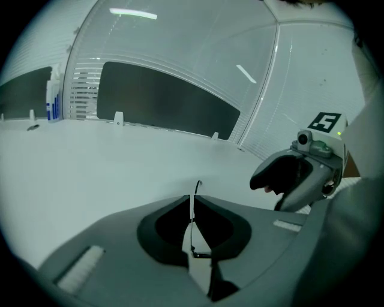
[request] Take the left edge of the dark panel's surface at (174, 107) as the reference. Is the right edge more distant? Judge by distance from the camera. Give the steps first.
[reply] Normal (right, down, forward): x=0.40, y=0.55, z=-0.73
Result: yes
